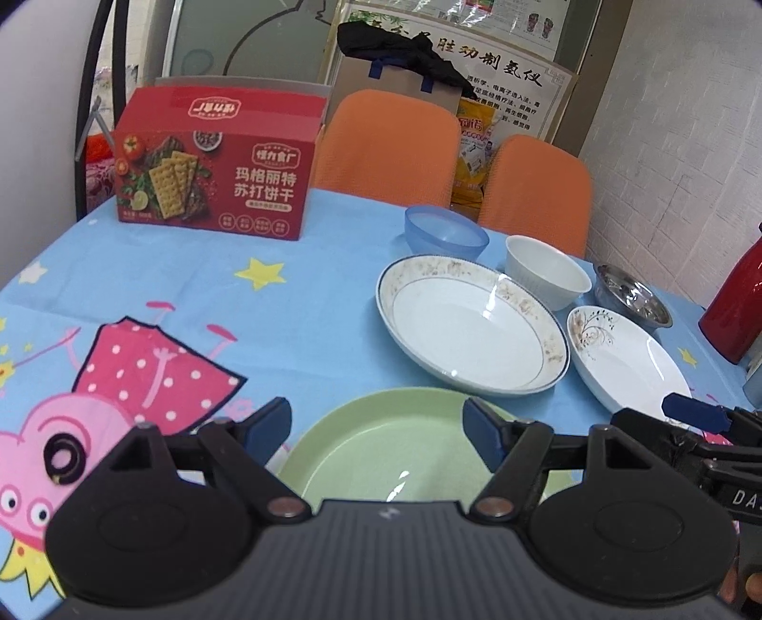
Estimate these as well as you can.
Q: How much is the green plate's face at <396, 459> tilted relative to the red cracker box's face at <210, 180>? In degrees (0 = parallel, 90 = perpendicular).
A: 81 degrees
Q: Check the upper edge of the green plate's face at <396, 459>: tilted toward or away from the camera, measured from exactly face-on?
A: away
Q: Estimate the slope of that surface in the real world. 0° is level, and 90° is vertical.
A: 8 degrees
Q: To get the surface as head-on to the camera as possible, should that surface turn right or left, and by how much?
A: turn it left by 18 degrees
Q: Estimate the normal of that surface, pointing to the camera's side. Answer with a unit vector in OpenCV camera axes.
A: x=0.27, y=-0.67, z=-0.69
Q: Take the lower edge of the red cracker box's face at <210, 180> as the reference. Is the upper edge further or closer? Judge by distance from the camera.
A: closer
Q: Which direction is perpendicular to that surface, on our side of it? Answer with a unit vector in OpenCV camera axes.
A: x=0.08, y=0.61, z=-0.79
